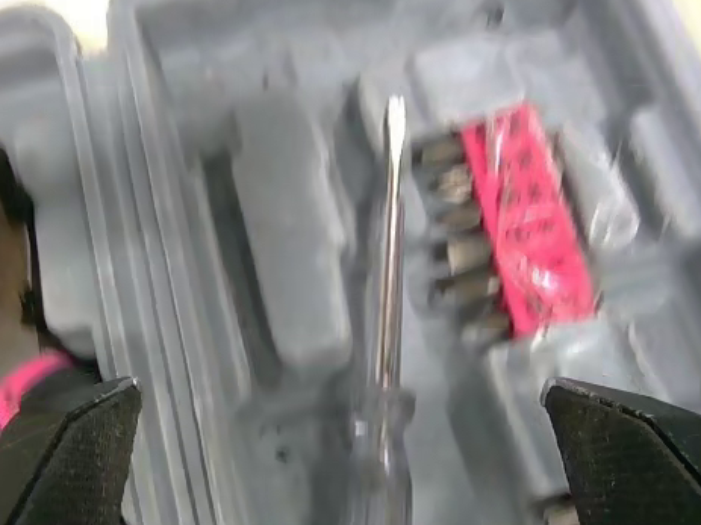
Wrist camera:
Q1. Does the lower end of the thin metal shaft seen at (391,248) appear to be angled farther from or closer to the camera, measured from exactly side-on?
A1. Closer to the camera

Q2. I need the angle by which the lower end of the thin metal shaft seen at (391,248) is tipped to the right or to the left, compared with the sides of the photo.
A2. 2° to the left

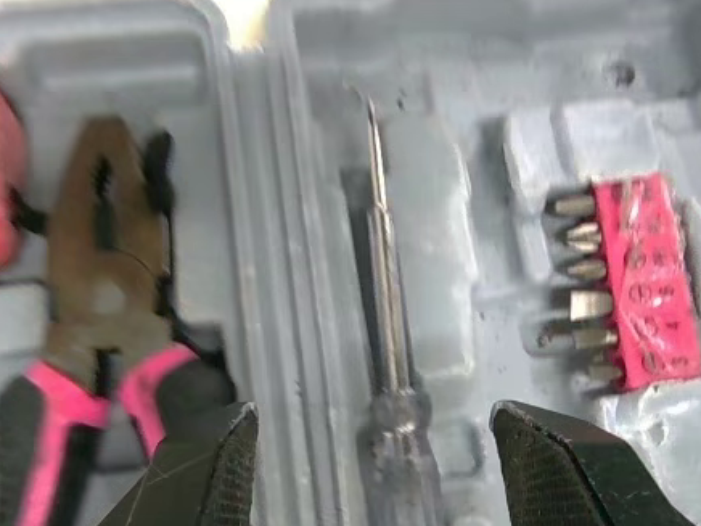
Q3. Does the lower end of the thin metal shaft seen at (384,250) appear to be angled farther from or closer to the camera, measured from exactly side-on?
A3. Closer to the camera

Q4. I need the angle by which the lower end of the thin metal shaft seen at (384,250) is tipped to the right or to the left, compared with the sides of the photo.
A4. 5° to the right

